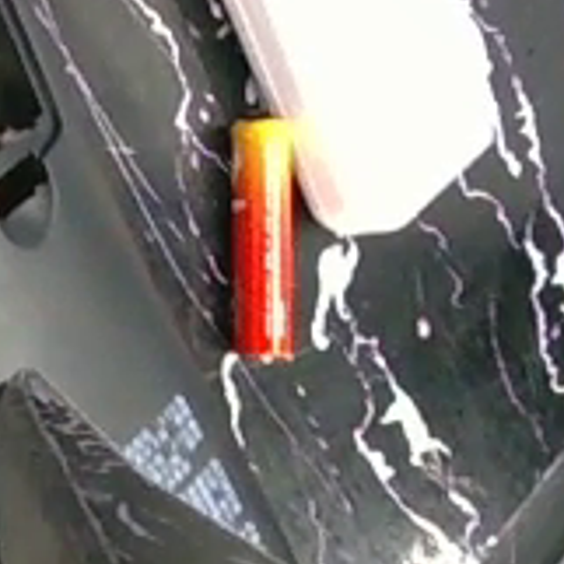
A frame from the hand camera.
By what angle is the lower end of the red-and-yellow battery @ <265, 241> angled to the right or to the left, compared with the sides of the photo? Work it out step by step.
Ends: lower <265, 362>; upper <264, 120>
Result: 0 degrees
